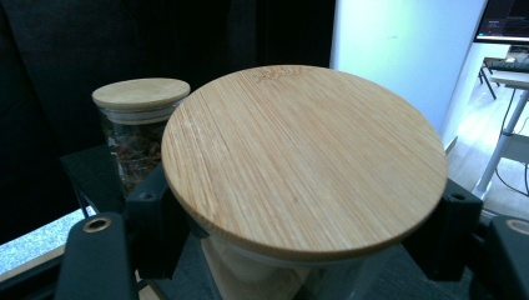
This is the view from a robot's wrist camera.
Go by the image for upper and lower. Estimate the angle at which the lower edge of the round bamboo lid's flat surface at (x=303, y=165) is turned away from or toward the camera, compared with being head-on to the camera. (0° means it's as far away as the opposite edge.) Toward the camera by 44°.
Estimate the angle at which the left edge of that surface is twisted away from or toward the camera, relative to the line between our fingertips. 0°.
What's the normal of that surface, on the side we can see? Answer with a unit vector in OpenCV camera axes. (0.01, -0.73, -0.68)
